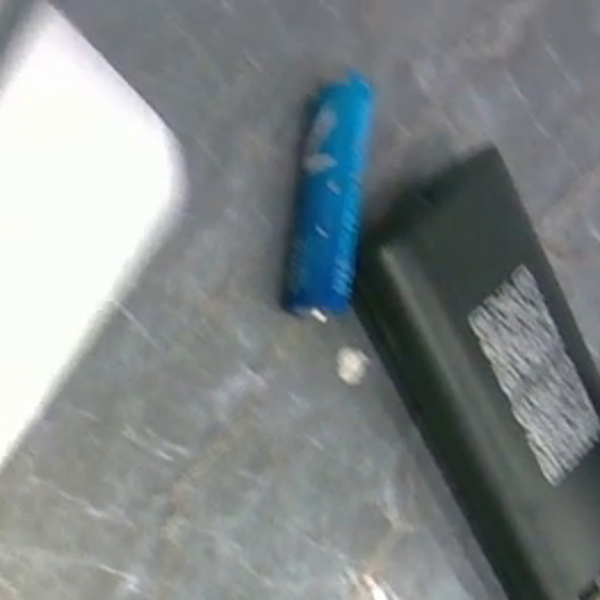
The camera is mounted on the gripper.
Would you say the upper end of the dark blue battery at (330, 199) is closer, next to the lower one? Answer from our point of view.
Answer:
no
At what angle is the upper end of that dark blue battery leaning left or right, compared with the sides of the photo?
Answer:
right by 8°
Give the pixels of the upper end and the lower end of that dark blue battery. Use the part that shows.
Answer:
(349, 72) and (313, 315)
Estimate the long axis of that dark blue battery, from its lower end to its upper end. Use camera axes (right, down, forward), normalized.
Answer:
x=0.09, y=-0.97, z=0.22
